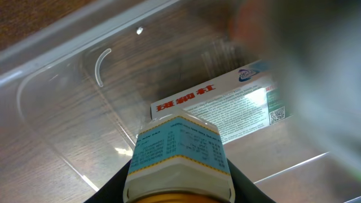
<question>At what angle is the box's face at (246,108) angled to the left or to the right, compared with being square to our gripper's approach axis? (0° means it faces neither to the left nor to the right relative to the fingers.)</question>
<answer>To the right by 9 deg.</answer>
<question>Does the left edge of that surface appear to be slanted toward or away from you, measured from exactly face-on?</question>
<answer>Toward me.</answer>
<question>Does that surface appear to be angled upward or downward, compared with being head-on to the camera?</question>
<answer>Downward.</answer>
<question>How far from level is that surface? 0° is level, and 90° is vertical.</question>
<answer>1 deg.</answer>
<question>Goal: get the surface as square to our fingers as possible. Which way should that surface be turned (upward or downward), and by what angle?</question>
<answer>Turn it upward by 2 deg.</answer>
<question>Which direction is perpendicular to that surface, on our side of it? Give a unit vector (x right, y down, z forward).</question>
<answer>x=0.14, y=0.46, z=-0.88</answer>
